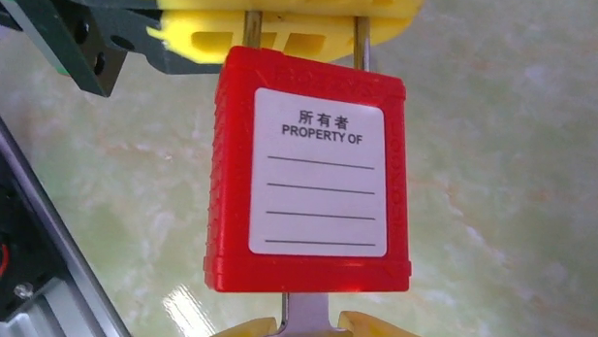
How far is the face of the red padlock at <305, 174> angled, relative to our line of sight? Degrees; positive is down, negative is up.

-8

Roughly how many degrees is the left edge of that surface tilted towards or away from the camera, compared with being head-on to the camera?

Towards by 16 deg

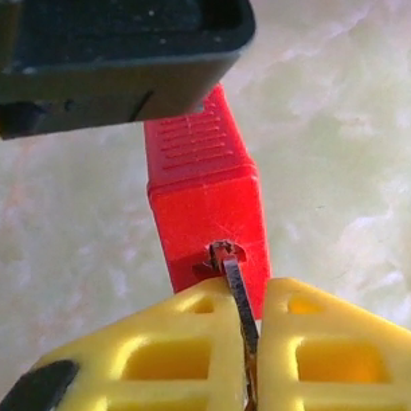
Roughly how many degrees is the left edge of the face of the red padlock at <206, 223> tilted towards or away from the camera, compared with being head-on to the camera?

Towards by 6 deg

